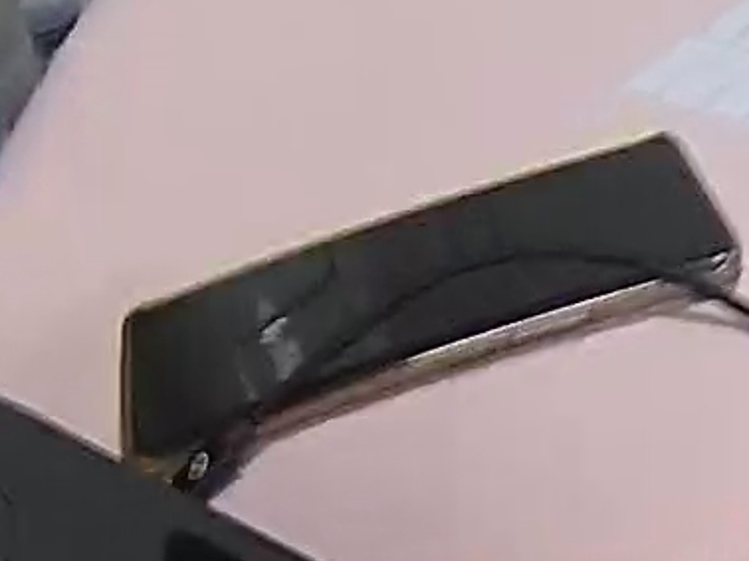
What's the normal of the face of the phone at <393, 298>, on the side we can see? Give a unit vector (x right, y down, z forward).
[-0.26, -0.80, -0.54]
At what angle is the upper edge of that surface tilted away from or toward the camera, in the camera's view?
55 degrees away
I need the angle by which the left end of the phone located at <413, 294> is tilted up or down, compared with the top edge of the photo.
20 degrees down
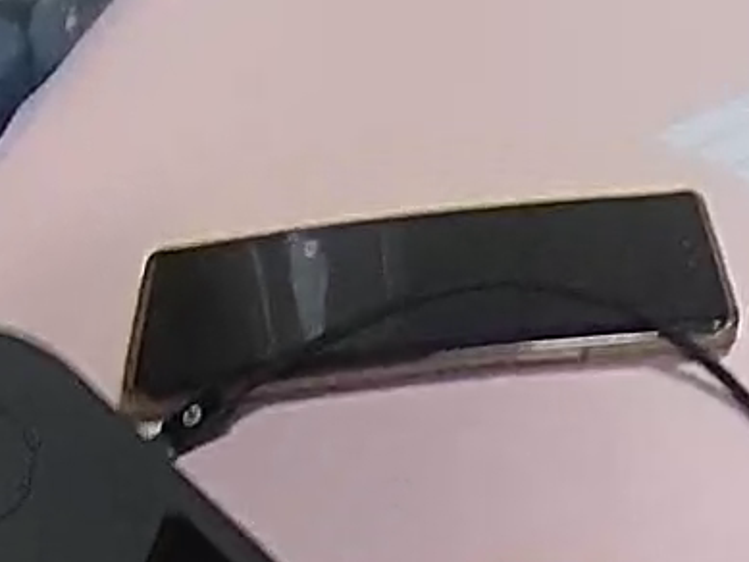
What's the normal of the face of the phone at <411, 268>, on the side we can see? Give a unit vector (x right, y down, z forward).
[-0.11, -0.80, -0.59]
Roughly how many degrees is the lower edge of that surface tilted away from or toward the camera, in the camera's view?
54 degrees toward
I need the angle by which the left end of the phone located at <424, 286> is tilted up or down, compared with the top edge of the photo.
9 degrees down
